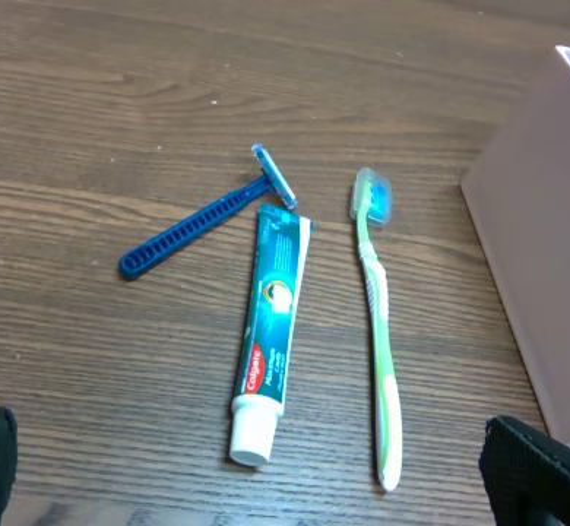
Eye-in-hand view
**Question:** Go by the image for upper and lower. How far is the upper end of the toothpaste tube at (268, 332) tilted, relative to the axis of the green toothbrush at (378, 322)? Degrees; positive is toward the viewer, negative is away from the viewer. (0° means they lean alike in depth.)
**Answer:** -3

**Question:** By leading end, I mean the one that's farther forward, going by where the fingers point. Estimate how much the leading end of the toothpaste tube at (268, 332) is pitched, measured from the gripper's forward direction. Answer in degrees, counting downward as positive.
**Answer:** -22

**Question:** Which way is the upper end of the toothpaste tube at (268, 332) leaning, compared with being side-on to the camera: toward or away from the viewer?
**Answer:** away from the viewer

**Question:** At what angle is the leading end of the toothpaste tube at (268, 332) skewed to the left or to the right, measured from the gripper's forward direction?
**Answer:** to the right by 8°

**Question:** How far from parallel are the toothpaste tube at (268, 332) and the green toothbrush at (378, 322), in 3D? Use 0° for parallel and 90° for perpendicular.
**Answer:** 5°

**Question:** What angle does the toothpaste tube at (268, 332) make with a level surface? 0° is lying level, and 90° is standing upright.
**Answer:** 3°

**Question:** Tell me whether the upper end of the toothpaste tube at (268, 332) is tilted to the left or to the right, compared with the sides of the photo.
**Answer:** to the right

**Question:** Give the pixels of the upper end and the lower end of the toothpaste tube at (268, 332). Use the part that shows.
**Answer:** (286, 207) and (249, 465)

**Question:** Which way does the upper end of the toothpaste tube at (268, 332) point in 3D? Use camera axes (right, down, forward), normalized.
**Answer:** [0.10, -0.74, 0.67]

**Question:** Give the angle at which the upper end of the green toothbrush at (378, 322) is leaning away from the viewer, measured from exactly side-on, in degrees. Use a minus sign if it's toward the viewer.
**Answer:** 35

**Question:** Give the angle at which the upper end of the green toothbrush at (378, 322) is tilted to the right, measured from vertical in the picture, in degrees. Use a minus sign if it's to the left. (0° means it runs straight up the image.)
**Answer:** -6

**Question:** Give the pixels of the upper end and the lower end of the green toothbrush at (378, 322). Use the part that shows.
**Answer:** (362, 168) and (395, 490)

